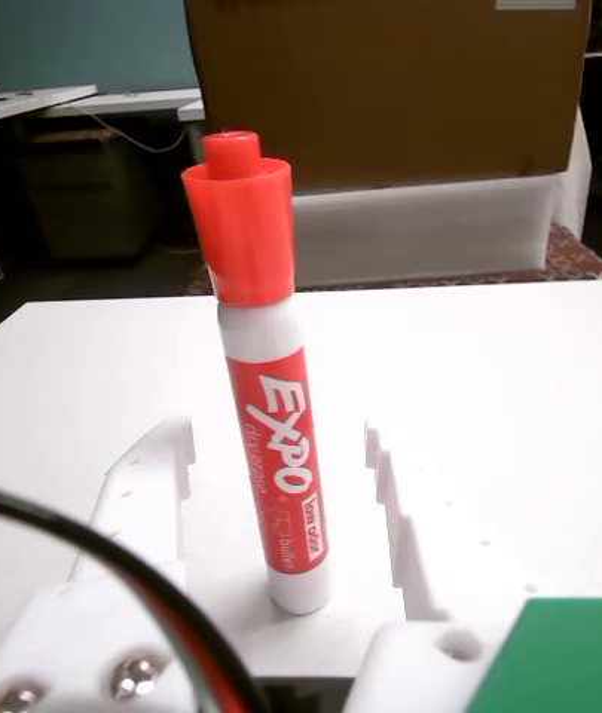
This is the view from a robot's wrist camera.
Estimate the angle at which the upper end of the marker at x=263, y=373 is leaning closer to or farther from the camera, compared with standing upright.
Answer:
1 degree closer to the camera
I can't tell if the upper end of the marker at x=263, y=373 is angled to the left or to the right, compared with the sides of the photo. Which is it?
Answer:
to the left
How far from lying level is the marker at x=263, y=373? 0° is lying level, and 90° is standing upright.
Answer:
88 degrees
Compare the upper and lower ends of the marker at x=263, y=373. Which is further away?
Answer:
the lower end
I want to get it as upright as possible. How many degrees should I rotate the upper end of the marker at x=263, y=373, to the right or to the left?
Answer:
turn it 2 degrees to the right
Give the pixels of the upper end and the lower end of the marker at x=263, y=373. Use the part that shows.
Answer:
x=212, y=134 and x=314, y=611
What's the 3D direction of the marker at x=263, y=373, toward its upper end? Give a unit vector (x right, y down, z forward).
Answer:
(-0.13, -0.82, -0.56)
